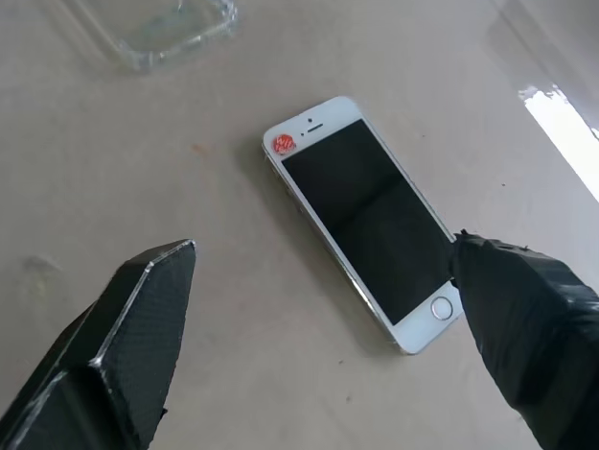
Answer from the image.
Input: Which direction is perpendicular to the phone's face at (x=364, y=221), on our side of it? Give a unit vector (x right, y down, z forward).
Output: (0.26, -0.28, -0.92)
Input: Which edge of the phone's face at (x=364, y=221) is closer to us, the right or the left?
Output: the left edge
